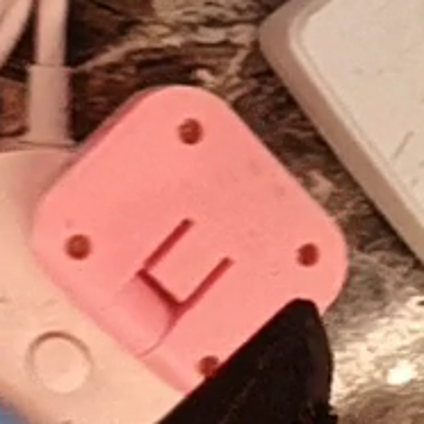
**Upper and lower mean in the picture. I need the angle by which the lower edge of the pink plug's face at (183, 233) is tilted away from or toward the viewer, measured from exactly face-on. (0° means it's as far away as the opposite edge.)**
11° away from the viewer

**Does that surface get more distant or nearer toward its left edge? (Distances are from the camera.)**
nearer

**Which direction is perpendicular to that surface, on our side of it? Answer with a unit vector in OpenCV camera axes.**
(0.28, 0.16, -0.95)

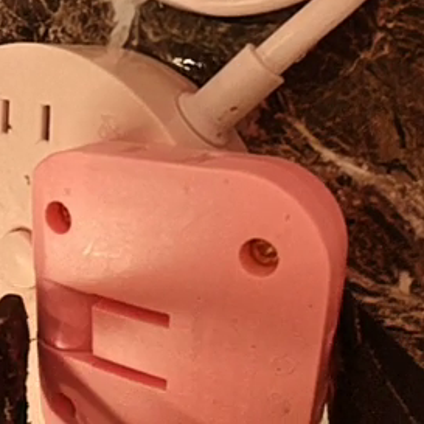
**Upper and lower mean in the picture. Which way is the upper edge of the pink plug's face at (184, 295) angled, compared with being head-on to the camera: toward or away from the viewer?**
toward the viewer

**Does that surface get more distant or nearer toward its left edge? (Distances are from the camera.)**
more distant

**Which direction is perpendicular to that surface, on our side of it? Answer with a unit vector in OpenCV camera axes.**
(-0.40, 0.24, -0.88)

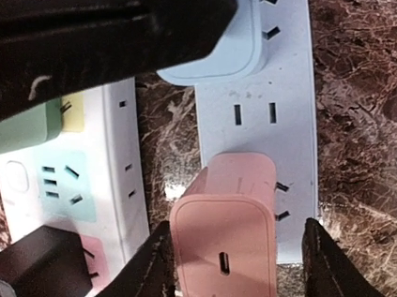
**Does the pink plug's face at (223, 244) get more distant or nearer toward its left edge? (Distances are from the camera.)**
more distant

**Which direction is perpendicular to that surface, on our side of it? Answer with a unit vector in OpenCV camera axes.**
(-0.26, 0.27, -0.93)

